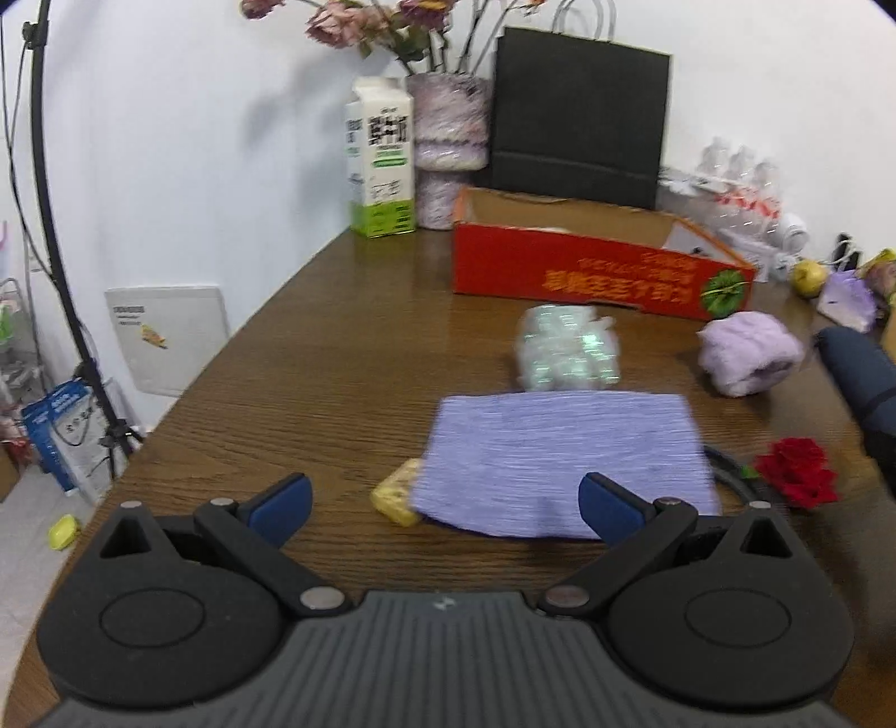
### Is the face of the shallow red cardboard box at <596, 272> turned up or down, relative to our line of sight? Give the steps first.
Normal (right, down, forward): [-0.08, 0.57, -0.82]
Result: Down

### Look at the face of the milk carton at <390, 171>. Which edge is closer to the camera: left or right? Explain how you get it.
Normal (right, down, forward): [0.53, 0.46, -0.72]
Result: Left

